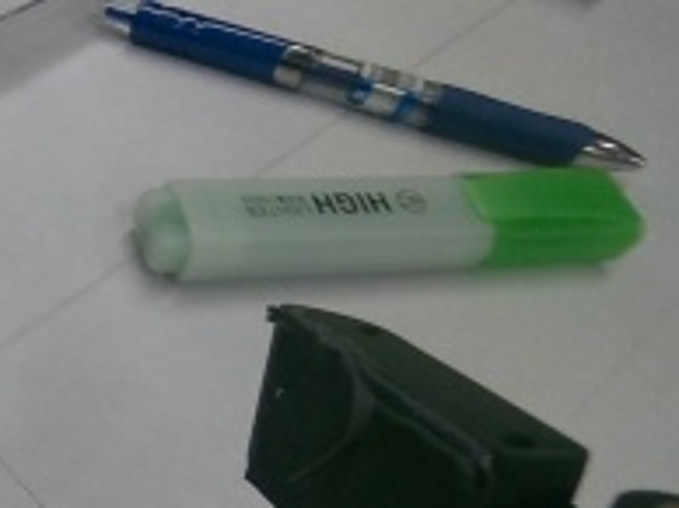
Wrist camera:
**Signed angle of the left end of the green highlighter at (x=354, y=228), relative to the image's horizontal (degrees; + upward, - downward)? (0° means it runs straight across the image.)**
-1

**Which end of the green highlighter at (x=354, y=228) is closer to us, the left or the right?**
left

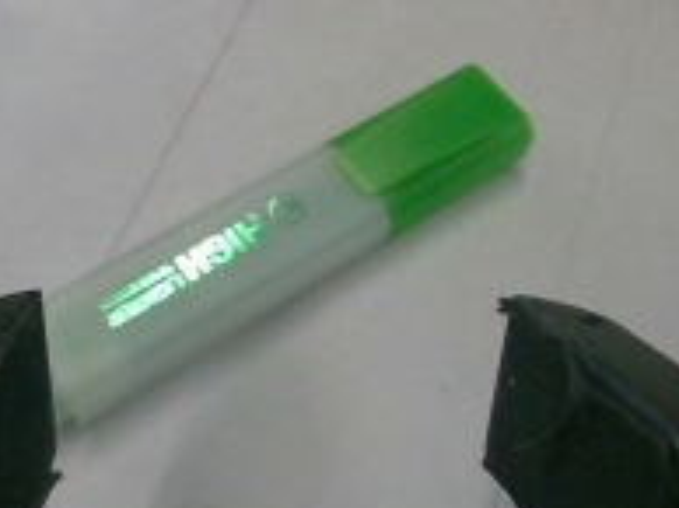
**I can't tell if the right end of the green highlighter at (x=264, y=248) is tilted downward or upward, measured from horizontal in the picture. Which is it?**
up

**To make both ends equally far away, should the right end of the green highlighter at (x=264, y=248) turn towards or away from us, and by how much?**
turn it towards us by 21°

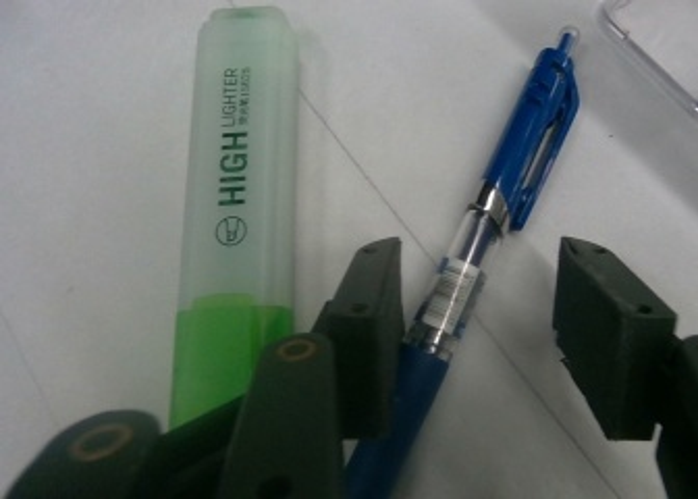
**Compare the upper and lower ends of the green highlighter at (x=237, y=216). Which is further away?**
upper

